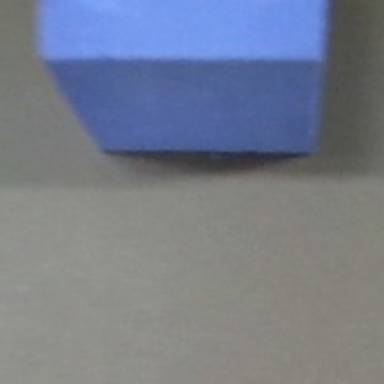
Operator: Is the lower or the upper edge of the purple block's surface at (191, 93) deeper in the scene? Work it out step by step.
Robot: Normal (right, down, forward): x=-0.06, y=0.95, z=-0.30
Result: lower
